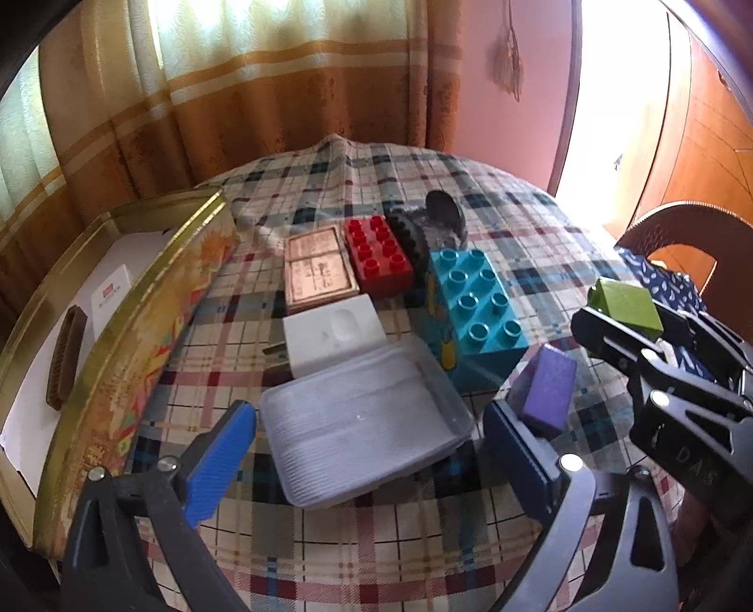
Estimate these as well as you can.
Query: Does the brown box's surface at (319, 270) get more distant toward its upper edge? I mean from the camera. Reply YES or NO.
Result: YES
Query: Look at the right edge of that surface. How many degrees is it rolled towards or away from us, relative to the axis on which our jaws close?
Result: 6° towards.
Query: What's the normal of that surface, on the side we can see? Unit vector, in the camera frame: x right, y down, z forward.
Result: (-0.08, -0.66, -0.75)
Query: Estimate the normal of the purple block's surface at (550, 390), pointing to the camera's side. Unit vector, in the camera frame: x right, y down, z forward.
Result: (-0.05, -0.66, -0.75)
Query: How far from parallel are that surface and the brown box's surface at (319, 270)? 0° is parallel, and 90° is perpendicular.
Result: 2°.
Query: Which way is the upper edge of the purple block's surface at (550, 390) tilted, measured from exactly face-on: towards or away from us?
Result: Away.
